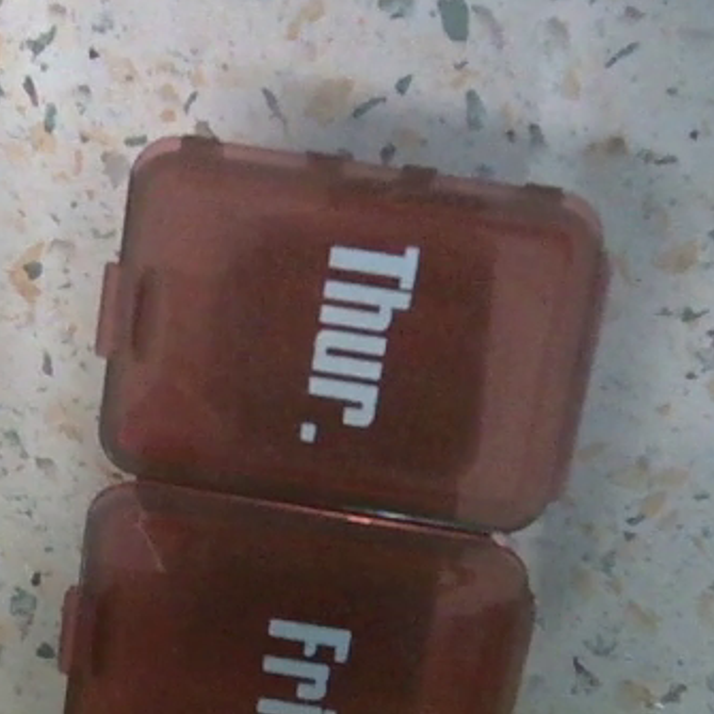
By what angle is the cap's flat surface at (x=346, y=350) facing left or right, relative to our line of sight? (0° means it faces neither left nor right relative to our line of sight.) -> 4 degrees right
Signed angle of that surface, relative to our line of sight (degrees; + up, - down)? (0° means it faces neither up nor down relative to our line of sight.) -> -2
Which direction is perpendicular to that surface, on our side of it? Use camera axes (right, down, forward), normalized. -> [0.08, 0.03, -1.00]
